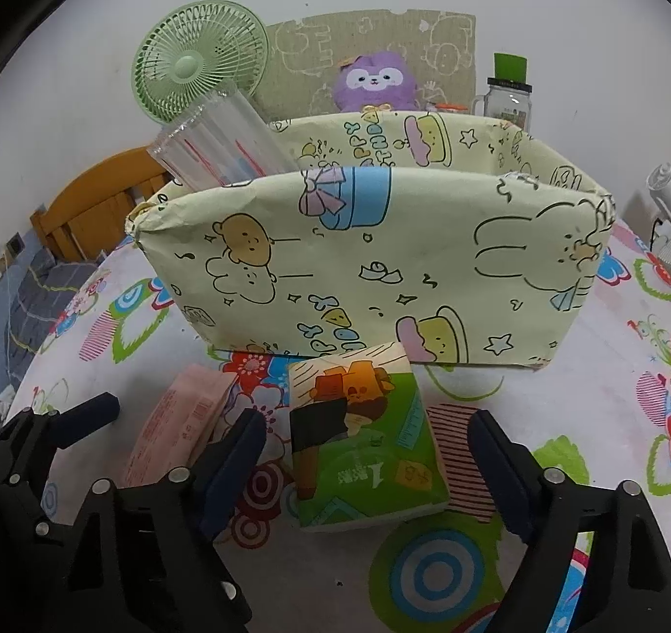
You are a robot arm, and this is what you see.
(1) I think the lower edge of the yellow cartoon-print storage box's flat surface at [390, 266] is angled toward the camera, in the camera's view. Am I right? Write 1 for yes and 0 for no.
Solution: 0
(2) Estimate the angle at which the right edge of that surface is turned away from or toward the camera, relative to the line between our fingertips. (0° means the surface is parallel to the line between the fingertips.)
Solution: 6 deg toward
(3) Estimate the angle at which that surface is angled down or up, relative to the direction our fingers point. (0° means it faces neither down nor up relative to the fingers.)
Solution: 36 deg down
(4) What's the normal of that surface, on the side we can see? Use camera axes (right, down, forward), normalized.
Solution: x=-0.17, y=0.74, z=-0.66
